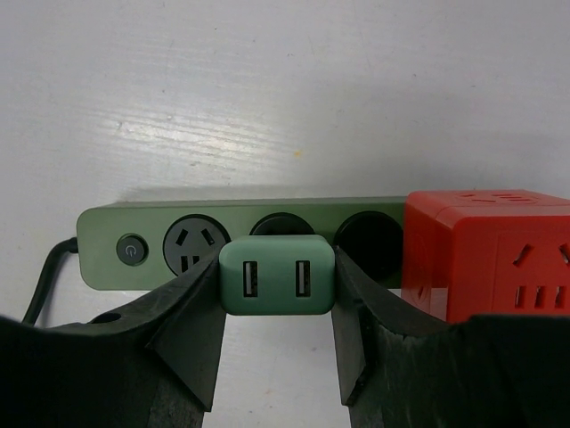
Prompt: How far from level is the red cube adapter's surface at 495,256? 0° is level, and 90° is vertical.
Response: 2 deg

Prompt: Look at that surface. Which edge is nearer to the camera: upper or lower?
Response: upper

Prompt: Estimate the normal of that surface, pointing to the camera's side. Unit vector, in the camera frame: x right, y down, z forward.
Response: (-0.08, 0.09, -0.99)

